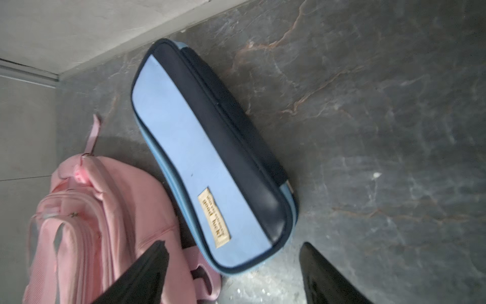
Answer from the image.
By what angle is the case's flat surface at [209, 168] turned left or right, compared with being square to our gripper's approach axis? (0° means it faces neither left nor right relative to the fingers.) Left by 36°
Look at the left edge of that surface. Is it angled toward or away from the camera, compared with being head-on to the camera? Away from the camera
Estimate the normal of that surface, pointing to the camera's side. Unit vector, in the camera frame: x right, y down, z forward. (-0.51, 0.07, -0.86)
